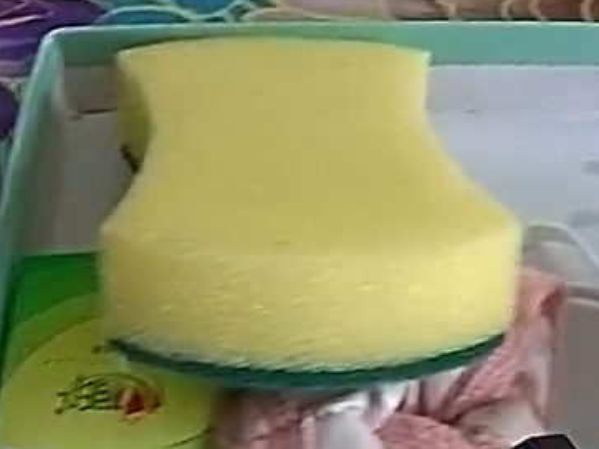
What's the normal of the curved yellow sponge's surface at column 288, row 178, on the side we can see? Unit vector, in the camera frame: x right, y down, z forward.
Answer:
[0.08, -0.83, -0.55]
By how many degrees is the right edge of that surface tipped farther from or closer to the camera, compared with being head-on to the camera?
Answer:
8 deg farther from the camera
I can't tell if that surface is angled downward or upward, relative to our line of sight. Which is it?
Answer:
upward
